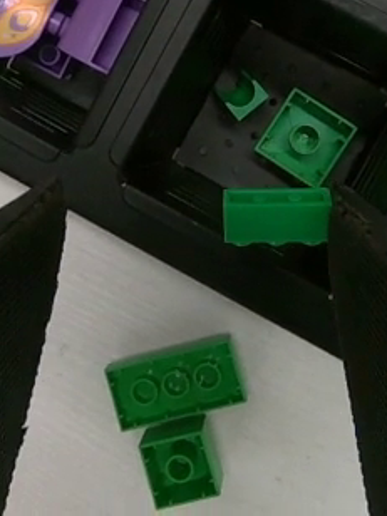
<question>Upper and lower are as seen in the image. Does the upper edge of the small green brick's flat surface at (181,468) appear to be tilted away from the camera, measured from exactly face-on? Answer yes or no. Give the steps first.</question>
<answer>Normal (right, down, forward): [-0.07, 0.13, -0.99]
Result: no</answer>
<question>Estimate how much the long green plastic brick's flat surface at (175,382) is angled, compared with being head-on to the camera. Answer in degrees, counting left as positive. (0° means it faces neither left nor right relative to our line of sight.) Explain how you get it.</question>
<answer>Normal (right, down, forward): [-0.12, 0.20, -0.97]
Result: 9</answer>
